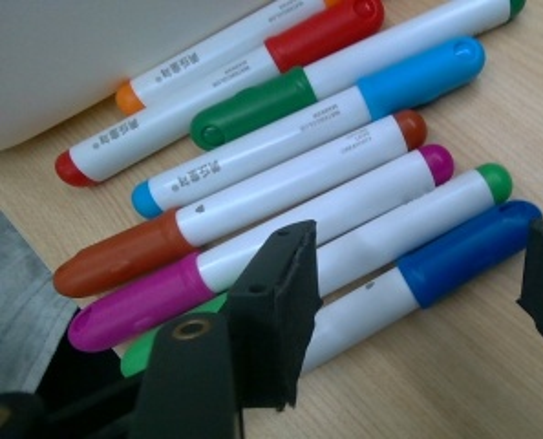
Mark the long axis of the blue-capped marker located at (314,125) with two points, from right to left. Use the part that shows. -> (483,48) and (135,207)
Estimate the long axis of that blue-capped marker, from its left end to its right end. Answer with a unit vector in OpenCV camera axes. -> [0.88, -0.43, -0.20]
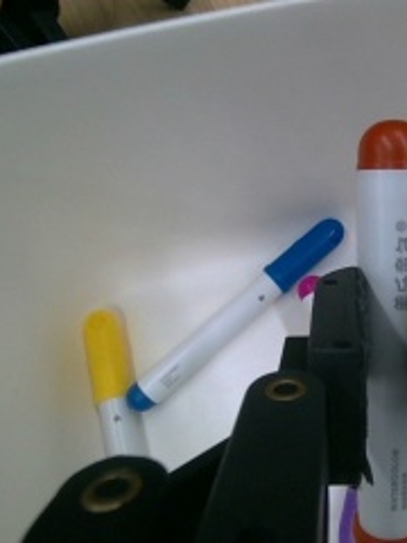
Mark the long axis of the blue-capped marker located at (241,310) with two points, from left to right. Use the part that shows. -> (131,408) and (340,222)
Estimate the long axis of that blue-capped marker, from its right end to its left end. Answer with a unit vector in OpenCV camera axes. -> [-0.74, 0.67, 0.10]
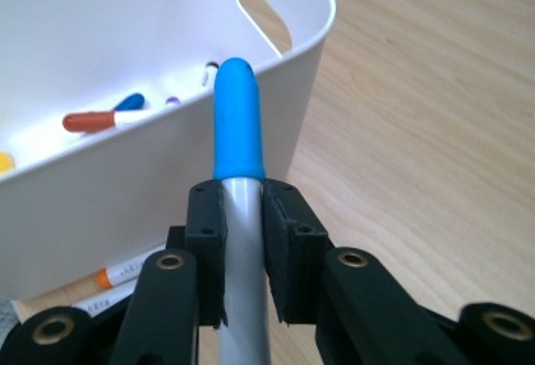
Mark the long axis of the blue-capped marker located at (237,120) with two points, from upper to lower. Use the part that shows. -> (235,58) and (238,179)
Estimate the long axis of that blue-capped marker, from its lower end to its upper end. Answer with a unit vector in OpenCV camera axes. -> [-0.04, -0.98, 0.21]
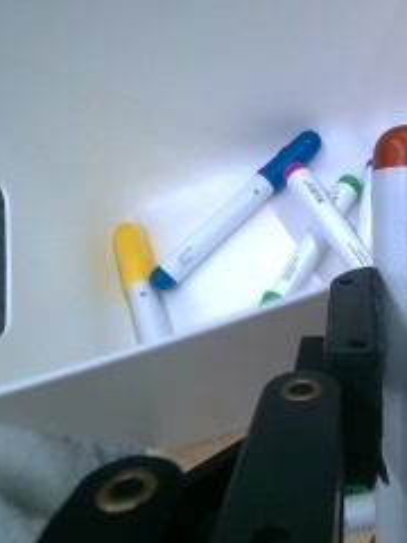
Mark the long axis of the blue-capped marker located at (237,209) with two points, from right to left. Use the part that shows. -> (315,132) and (157,288)
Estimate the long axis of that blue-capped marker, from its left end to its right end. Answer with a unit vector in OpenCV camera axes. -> [0.69, -0.73, 0.01]
